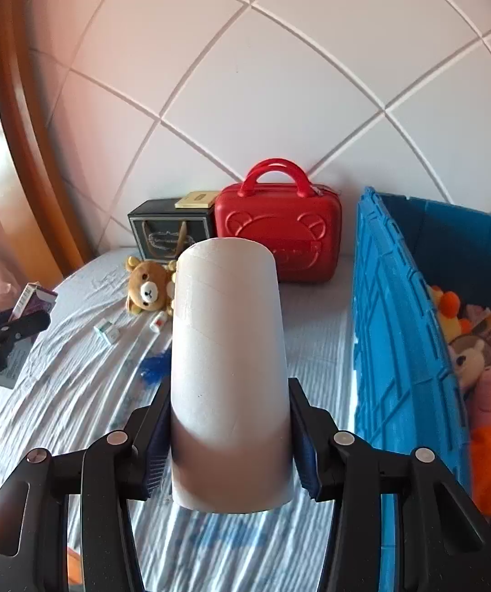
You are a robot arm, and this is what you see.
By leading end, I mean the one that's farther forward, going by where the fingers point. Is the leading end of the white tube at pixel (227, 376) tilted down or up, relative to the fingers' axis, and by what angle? up by 53 degrees
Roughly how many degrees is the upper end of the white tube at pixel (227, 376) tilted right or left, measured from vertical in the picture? left by 3 degrees
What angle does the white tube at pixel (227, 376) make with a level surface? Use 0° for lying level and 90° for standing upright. 24 degrees
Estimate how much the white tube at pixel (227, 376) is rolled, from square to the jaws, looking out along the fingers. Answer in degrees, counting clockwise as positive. -4
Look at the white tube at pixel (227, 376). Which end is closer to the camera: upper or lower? lower
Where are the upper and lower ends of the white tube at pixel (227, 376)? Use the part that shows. (221, 238) and (235, 513)
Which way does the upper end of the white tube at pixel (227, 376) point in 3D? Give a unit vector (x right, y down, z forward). x=-0.07, y=-0.90, z=0.42
